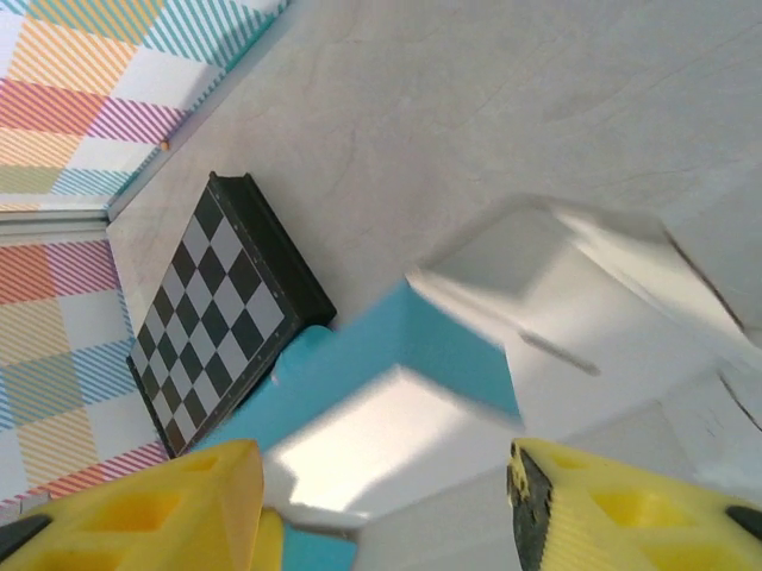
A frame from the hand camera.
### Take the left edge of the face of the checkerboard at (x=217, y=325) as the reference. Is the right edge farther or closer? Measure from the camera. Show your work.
Normal (right, down, forward): [-0.63, 0.14, -0.76]
Result: Closer.

